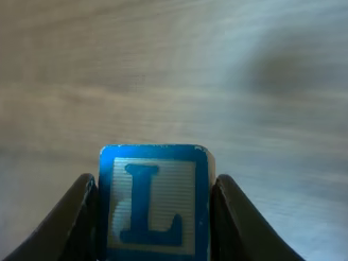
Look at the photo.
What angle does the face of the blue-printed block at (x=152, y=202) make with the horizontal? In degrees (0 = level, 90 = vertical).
22 degrees
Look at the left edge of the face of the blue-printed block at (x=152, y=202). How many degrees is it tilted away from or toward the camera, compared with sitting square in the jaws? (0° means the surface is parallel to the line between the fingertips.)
Away from the camera by 10 degrees
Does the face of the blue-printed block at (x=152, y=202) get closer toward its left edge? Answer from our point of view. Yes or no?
No
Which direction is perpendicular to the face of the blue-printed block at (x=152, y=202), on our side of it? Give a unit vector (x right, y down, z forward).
x=-0.13, y=-0.07, z=-0.99
